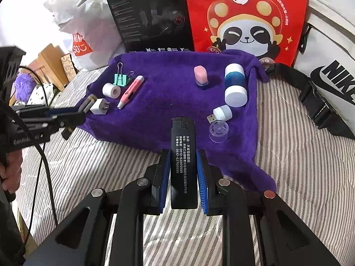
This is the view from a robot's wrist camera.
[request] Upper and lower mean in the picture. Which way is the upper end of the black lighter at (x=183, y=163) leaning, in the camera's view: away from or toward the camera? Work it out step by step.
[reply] Ends: upper (x=182, y=116); lower (x=184, y=209)
Axis, lower to upper (right, down, forward): (-0.01, -0.94, 0.35)
Result: away
